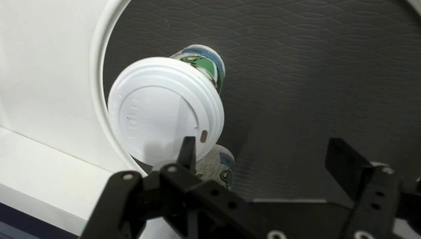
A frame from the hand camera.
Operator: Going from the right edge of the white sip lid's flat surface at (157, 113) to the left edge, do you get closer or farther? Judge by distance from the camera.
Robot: Farther.
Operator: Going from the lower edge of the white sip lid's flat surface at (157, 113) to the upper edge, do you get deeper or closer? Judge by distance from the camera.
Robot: Closer.
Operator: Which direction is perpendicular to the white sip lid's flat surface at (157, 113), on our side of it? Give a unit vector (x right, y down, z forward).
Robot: [-0.12, 0.43, -0.90]
